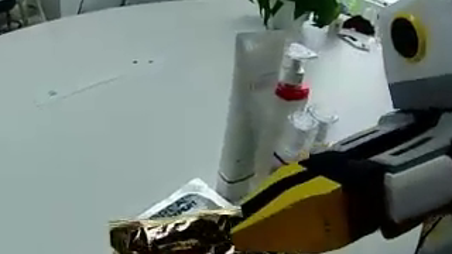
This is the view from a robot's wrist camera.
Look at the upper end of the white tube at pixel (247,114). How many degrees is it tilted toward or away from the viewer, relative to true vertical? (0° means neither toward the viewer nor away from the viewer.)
Away from the viewer by 2 deg

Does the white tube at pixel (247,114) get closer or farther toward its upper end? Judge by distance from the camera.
Closer

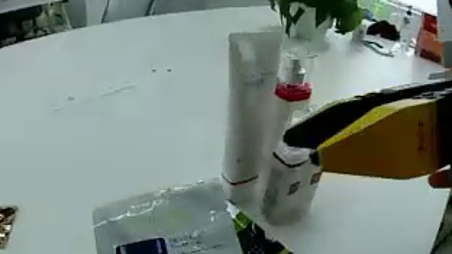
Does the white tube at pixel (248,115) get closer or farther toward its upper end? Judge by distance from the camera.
Closer

